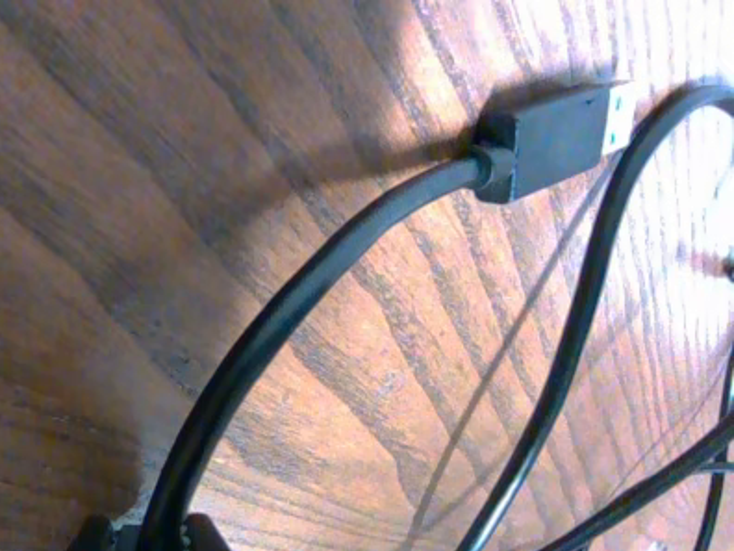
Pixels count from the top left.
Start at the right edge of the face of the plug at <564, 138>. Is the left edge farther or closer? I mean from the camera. closer
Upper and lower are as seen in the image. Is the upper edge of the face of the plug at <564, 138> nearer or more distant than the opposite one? nearer
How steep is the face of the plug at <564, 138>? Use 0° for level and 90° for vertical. 6 degrees
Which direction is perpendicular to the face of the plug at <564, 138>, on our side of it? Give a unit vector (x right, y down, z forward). (0.76, 0.28, -0.58)
